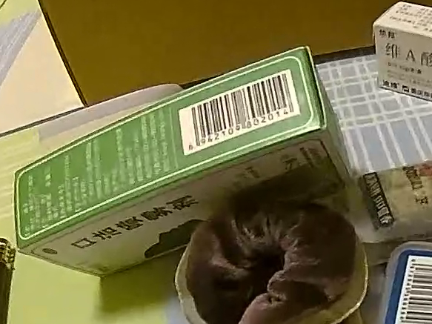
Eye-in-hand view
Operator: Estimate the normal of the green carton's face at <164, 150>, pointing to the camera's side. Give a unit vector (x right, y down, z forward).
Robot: x=-0.38, y=-0.34, z=-0.86
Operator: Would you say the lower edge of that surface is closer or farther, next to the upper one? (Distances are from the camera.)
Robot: Closer.
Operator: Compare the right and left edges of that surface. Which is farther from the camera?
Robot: The left edge.
